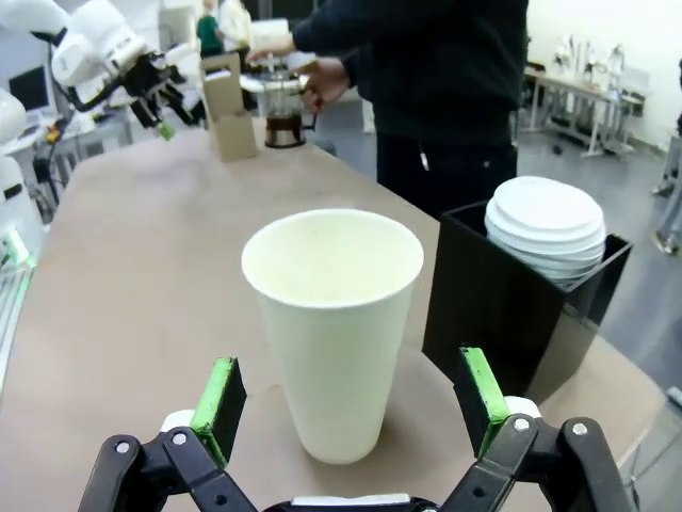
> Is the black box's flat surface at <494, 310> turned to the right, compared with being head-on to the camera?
No
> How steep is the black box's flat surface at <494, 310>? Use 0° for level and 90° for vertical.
89°
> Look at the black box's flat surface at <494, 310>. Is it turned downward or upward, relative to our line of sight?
Downward
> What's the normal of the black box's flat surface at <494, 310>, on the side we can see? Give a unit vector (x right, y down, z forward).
(-0.87, 0.29, -0.40)
